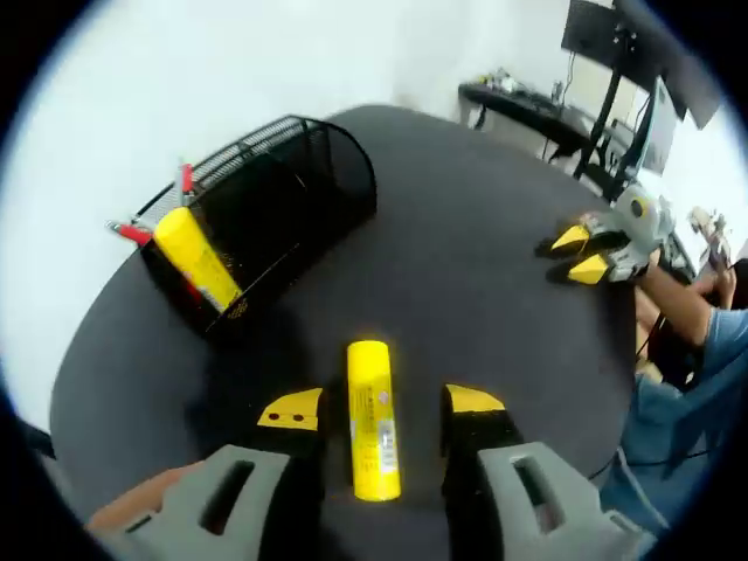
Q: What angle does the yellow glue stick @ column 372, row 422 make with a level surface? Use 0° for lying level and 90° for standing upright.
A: 1°
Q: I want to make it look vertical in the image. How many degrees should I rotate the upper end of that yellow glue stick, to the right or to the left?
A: turn it 5° right
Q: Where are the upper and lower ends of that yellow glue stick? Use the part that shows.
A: column 367, row 340 and column 380, row 501
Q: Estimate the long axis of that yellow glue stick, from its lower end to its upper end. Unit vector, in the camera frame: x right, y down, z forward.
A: (-0.07, -0.85, 0.52)
